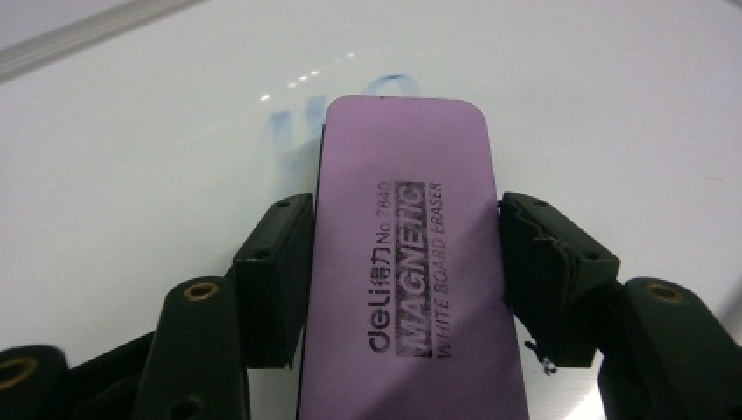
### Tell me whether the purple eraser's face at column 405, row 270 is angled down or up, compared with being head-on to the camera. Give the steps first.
Normal (right, down, forward): [0.05, -0.45, -0.89]
Result: Up.

